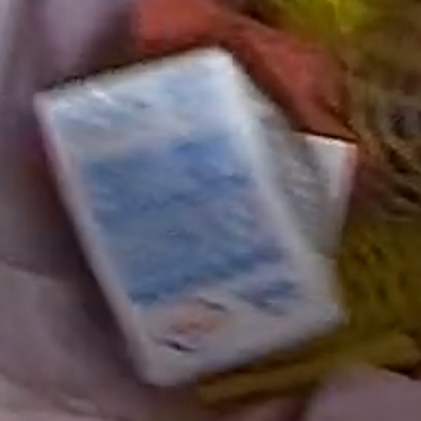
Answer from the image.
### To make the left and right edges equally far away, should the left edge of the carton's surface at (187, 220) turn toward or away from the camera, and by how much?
Turn it toward the camera by 6°.

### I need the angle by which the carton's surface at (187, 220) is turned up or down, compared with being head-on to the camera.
Down by 6°.

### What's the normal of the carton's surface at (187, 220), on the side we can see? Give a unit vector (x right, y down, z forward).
(-0.08, 0.09, -0.99)

